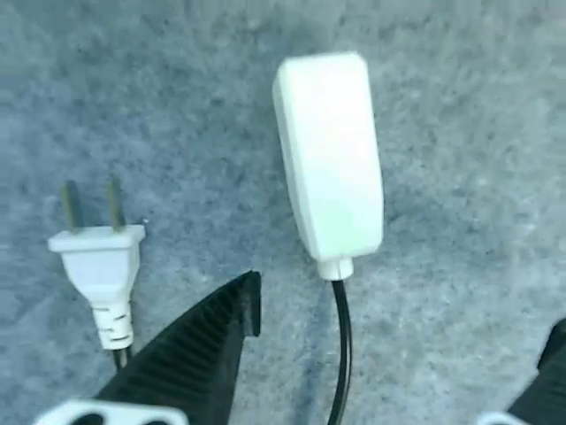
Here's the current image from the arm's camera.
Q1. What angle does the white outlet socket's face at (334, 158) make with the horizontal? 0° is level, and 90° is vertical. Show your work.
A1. Normal (right, down, forward): (-0.02, 0.08, -1.00)
Up: (-0.04, 0.10, -0.99)
Result: 2°.

